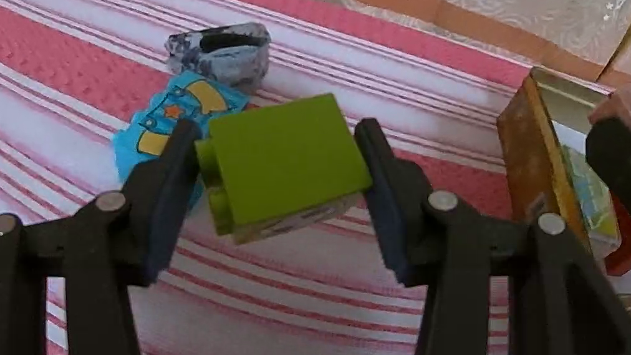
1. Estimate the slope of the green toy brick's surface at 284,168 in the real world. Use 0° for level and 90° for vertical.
18 degrees.
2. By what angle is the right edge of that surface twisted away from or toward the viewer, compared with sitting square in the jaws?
Away from the viewer by 3 degrees.
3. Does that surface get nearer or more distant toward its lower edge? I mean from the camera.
Nearer.
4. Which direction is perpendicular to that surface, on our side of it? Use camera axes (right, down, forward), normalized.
[0.15, -0.35, -0.93]
